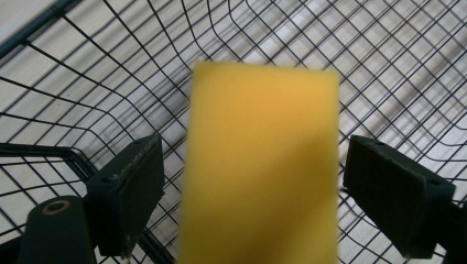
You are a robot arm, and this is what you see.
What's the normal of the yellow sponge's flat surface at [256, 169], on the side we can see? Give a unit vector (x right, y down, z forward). x=0.03, y=-0.11, z=-0.99
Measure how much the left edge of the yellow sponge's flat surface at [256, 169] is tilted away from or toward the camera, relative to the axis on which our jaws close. 2° toward
